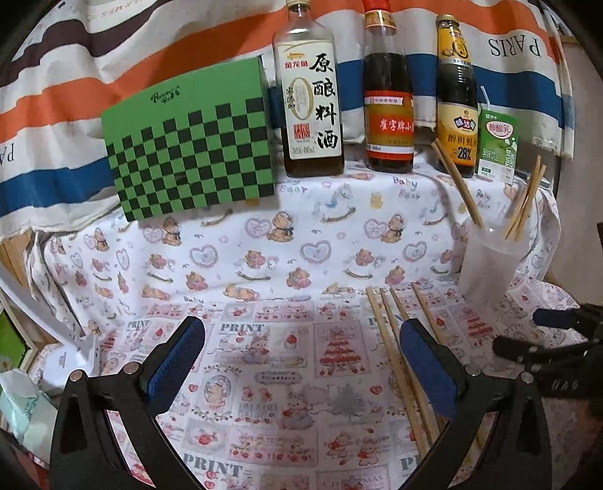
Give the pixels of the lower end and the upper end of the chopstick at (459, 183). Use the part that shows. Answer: (481, 228) and (433, 140)
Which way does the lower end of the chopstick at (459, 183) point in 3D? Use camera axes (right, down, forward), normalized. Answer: [0.68, 0.70, 0.21]
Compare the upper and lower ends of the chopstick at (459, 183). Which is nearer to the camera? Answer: The upper end.
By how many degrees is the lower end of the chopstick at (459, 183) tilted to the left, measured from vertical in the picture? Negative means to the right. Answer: -29
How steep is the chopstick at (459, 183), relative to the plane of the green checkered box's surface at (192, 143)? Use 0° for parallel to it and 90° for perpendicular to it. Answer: 14°.
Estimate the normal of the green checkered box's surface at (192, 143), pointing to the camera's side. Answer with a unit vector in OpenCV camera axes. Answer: [0.08, 0.52, -0.85]
